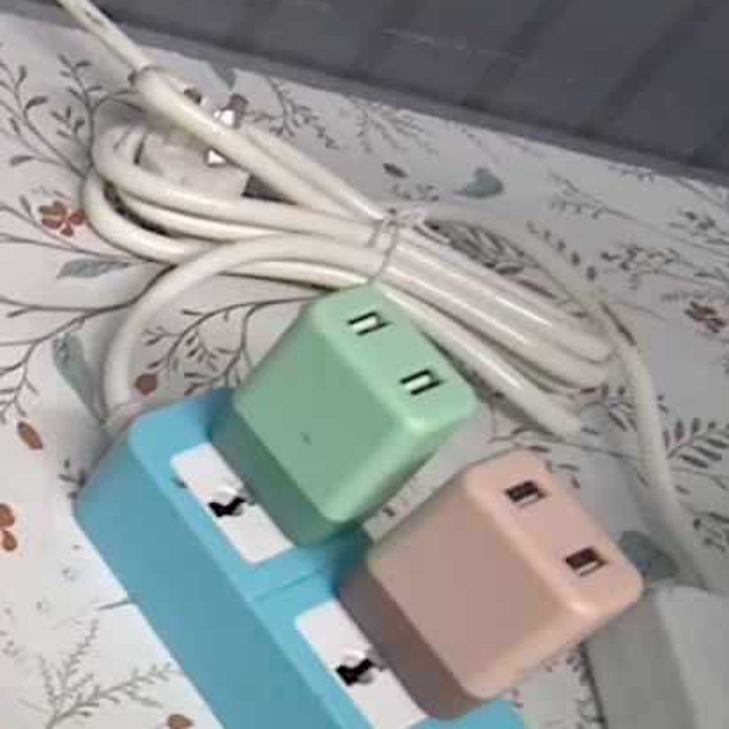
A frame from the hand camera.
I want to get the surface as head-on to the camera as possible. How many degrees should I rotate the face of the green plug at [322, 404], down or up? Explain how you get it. Normal (right, down, forward): (-0.54, 0.19, -0.82)
Result: turn it 15° up
